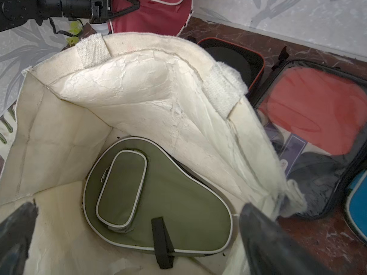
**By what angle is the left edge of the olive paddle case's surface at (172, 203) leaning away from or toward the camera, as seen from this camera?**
4° away from the camera

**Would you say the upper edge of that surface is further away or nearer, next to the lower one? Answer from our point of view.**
Further away

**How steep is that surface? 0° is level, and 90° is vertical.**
7°

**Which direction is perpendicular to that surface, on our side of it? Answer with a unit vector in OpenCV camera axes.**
[-0.03, -0.39, -0.92]

